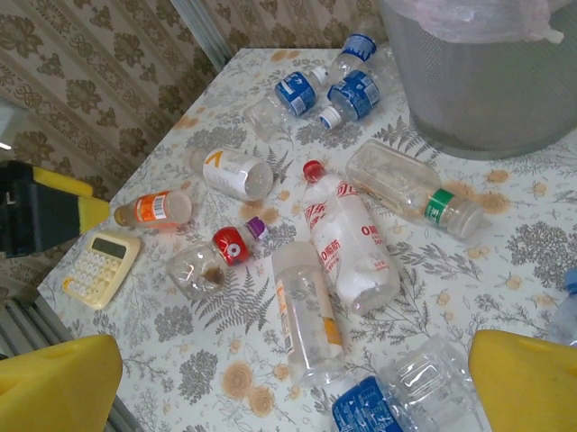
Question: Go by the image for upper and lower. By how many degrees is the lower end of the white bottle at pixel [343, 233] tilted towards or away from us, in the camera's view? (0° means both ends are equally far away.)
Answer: 39 degrees towards us

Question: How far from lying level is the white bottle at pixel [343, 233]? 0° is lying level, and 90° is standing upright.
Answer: 3 degrees

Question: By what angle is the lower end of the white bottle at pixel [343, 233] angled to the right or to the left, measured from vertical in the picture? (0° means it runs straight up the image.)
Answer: 24 degrees to the right

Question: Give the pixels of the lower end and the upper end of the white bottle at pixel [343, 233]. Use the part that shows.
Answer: [376, 309] and [311, 160]

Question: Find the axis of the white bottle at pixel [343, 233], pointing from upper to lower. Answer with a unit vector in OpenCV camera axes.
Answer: (0.22, 0.71, -0.67)

